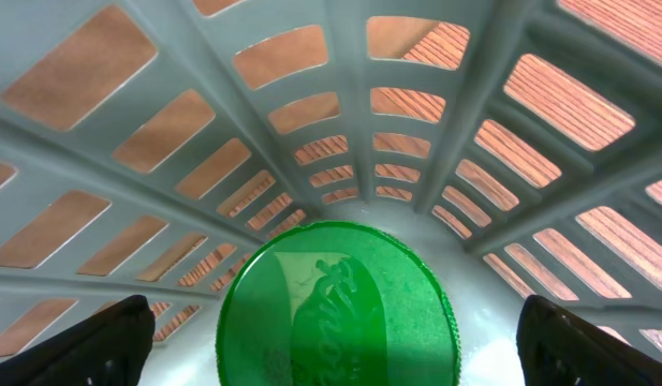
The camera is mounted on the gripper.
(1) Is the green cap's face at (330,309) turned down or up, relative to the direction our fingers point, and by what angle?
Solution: Up by 42 degrees
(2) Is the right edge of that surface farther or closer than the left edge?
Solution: Closer
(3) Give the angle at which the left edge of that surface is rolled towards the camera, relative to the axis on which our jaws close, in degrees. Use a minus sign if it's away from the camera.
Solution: -12
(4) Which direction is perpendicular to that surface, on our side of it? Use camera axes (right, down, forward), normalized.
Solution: x=-0.17, y=-0.28, z=-0.95
